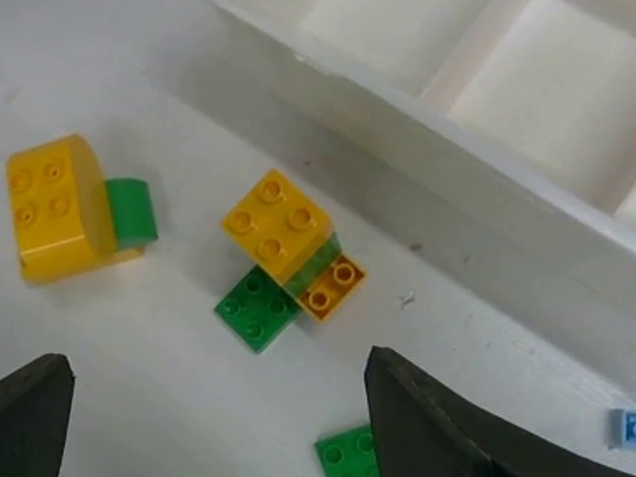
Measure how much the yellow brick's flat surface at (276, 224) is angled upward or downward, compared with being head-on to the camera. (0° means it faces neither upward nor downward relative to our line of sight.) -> up by 10 degrees
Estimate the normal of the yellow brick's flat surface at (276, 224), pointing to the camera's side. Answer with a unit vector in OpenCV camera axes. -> (-0.07, -0.15, -0.99)
